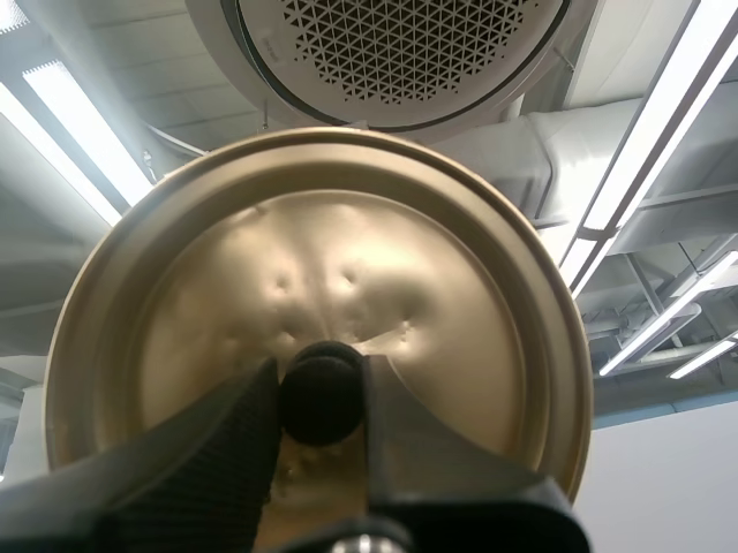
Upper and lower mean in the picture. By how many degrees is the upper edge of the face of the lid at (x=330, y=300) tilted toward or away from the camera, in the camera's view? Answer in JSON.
{"direction": "away", "degrees": 1}

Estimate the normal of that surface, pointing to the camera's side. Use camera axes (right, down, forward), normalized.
(0.01, -0.07, -1.00)

